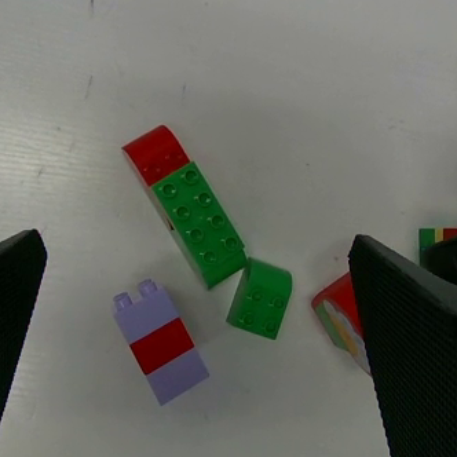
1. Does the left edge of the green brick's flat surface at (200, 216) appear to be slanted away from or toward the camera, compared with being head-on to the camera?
toward the camera
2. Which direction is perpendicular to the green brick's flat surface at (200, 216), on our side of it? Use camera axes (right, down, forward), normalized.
[0.25, 0.00, -0.97]
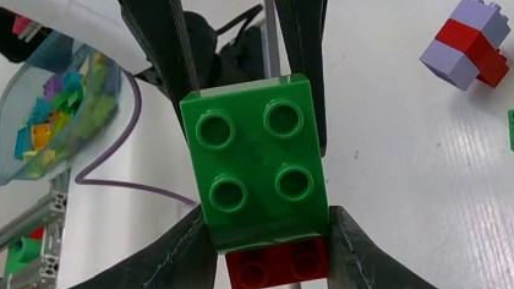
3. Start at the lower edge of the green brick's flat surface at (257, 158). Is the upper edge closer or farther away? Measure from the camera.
closer
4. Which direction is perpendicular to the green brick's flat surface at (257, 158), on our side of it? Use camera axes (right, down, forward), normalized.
[0.04, 0.29, -0.96]
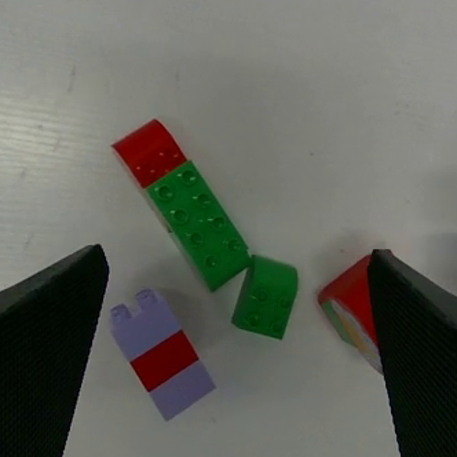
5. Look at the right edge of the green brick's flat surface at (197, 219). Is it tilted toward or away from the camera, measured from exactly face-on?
away from the camera
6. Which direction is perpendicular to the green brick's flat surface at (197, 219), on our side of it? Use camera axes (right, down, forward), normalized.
[0.25, 0.06, -0.97]
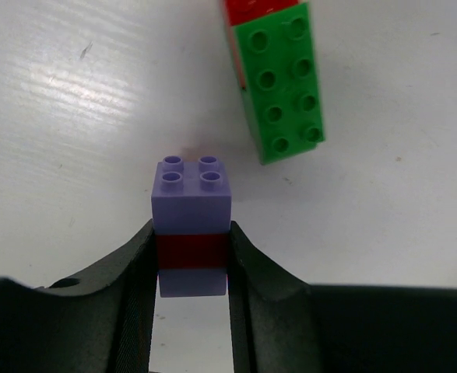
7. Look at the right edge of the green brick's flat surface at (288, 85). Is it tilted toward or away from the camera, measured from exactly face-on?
away from the camera
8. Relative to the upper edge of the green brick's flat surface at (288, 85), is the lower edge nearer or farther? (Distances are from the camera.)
farther
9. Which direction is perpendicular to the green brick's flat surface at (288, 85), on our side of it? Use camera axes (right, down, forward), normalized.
[0.17, 0.51, -0.84]
